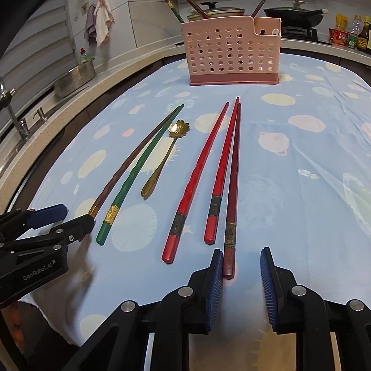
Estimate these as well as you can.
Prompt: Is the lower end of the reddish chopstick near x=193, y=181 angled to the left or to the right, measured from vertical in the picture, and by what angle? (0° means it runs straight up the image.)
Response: left by 21 degrees

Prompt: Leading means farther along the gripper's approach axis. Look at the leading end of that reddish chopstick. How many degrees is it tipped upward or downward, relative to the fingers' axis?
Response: up by 40 degrees

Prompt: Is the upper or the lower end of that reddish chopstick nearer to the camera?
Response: lower

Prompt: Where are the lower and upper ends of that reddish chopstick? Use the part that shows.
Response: x=166, y=263 and x=228, y=102

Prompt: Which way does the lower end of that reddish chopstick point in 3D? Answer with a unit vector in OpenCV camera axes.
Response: (-0.30, 0.74, -0.60)

